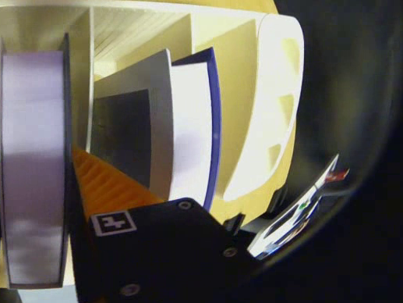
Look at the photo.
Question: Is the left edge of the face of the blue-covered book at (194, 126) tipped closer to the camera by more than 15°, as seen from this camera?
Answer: Yes

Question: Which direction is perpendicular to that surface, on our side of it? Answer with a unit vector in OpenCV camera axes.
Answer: [0.56, 0.19, -0.80]

